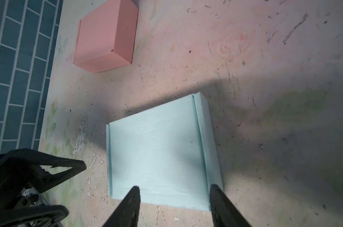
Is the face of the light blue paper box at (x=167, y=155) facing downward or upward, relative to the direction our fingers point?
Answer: up
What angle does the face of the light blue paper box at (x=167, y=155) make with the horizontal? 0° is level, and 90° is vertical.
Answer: 0 degrees
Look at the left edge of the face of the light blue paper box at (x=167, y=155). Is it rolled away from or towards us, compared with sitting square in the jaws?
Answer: away
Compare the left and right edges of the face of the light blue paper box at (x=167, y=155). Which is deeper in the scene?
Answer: left
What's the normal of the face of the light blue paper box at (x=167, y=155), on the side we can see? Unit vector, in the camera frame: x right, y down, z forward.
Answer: x=-0.54, y=-0.13, z=-0.83
